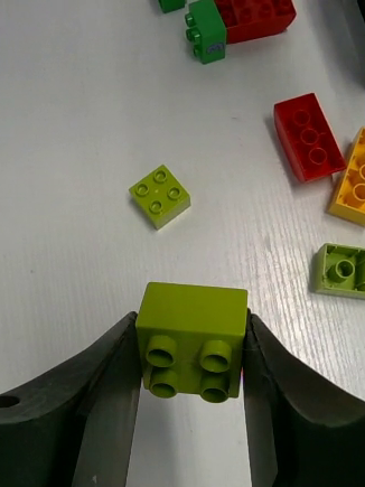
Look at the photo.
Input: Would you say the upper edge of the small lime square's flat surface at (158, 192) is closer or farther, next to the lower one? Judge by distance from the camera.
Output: Farther
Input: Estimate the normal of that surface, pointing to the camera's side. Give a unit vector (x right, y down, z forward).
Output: [-0.06, -0.24, -0.97]
